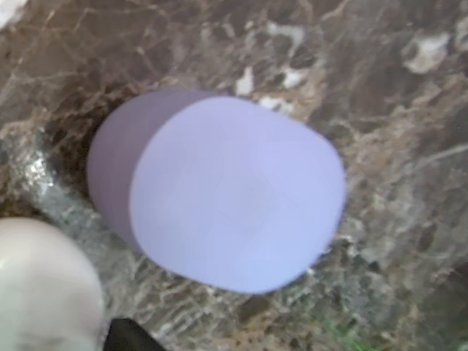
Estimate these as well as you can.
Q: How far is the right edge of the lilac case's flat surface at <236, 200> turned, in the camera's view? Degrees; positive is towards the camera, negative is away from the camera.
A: -47
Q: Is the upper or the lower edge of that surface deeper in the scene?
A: lower
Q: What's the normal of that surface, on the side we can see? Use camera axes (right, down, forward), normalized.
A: (0.69, 0.29, -0.66)
